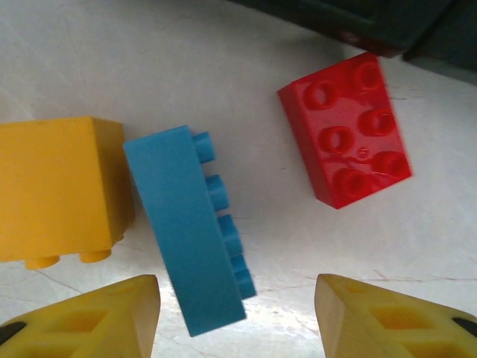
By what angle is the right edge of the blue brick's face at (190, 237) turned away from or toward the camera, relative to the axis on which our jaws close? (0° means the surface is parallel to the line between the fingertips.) away from the camera by 6°
